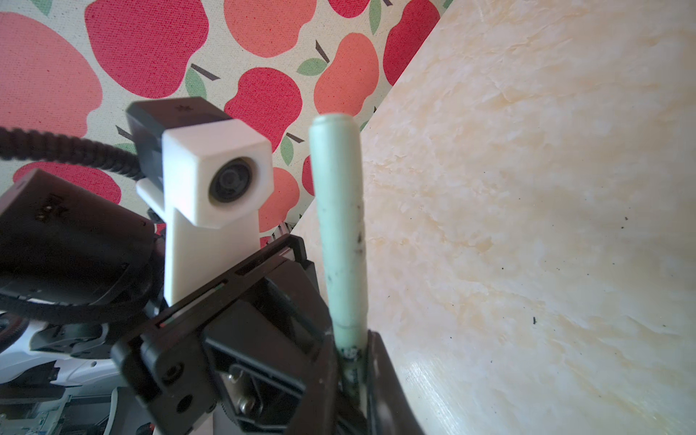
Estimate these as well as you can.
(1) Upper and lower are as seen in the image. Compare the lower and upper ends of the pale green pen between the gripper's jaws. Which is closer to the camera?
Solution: upper
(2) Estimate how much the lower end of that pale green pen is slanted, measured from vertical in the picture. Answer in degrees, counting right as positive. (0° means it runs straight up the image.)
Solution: 5
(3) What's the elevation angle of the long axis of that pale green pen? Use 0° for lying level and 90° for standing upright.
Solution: 40°
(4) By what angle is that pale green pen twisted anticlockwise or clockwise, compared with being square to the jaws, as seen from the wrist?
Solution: 4° anticlockwise
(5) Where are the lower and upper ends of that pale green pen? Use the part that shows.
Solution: (357, 408) and (332, 113)
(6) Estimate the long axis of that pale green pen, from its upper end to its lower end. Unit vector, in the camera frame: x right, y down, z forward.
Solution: (0.07, 0.91, 0.41)
